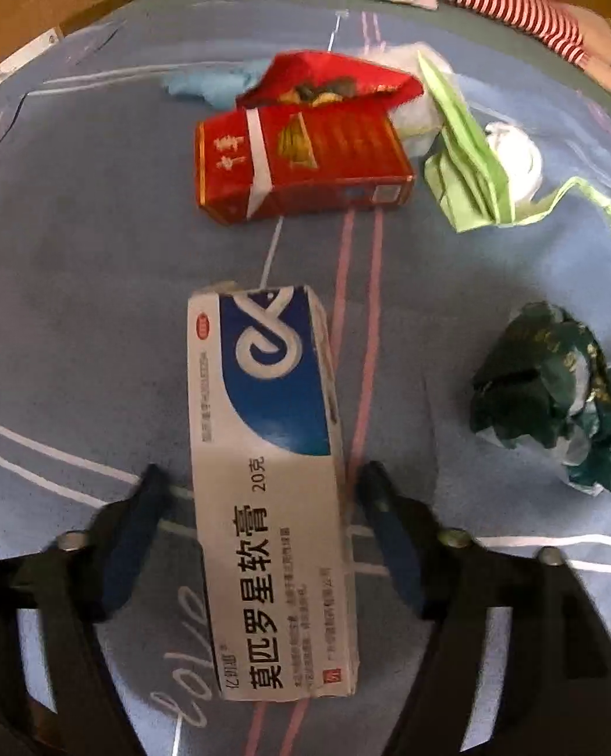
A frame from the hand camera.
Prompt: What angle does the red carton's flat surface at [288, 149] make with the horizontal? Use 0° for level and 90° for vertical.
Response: 10 deg

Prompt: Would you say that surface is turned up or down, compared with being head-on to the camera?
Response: Up

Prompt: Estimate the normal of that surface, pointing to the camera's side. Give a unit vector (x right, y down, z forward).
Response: (0.02, -0.12, -0.99)

